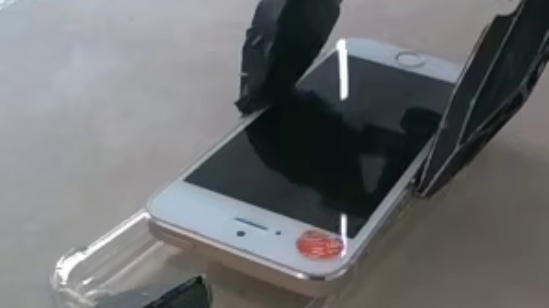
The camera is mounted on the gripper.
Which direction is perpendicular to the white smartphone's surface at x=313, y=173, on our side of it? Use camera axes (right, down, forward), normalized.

x=-0.04, y=-0.81, z=-0.59

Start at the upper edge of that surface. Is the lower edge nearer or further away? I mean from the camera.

Nearer.

